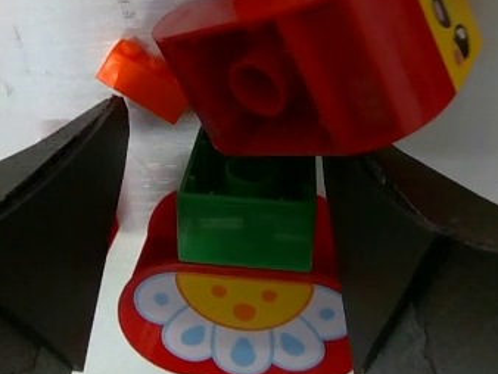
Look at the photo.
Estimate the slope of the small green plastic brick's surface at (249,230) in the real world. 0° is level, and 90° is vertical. 3 degrees
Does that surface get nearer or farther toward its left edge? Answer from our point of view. Farther
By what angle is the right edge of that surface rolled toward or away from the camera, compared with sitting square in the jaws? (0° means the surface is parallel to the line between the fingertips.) Toward by 7 degrees
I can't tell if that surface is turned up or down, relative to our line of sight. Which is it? Down
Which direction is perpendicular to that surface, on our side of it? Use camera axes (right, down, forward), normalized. (-0.12, 0.55, -0.83)
